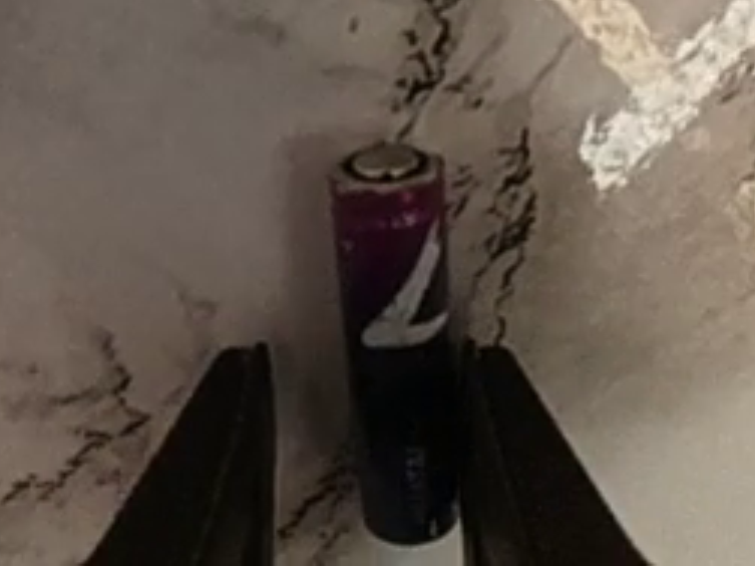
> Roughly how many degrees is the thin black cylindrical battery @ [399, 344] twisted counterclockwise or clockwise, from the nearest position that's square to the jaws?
counterclockwise by 3 deg
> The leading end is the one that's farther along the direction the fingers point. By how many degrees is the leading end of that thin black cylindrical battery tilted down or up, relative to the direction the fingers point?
up by 71 deg
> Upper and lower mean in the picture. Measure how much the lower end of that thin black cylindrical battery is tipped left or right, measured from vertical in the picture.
right by 3 deg
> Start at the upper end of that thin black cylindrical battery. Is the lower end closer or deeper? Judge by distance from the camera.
deeper
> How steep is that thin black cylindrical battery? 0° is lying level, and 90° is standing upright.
1 deg
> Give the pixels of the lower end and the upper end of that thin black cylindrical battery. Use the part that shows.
[411, 544] and [387, 145]
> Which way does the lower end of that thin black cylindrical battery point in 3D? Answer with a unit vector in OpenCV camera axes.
[0.06, 0.87, 0.48]
